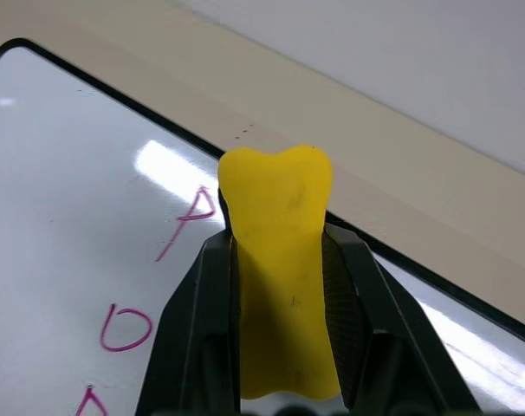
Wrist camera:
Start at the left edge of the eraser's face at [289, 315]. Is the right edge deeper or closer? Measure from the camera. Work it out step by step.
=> Normal (right, down, forward): [0.08, -0.02, -1.00]
Result: deeper
